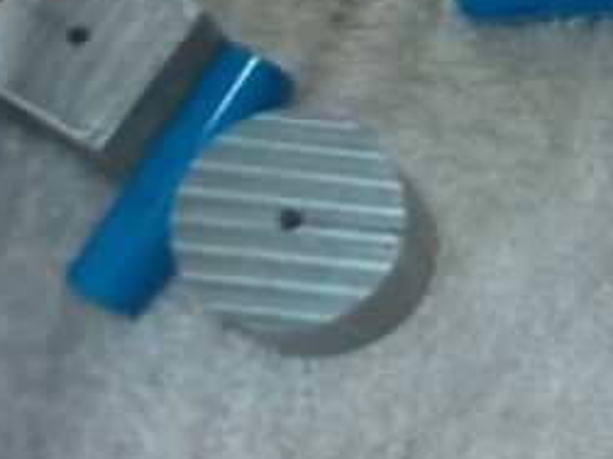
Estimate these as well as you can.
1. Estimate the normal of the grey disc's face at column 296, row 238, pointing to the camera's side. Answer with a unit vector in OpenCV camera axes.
[-0.28, -0.24, -0.93]
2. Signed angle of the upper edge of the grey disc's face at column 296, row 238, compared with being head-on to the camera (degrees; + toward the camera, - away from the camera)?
-14
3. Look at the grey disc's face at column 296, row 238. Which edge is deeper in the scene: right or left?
Left
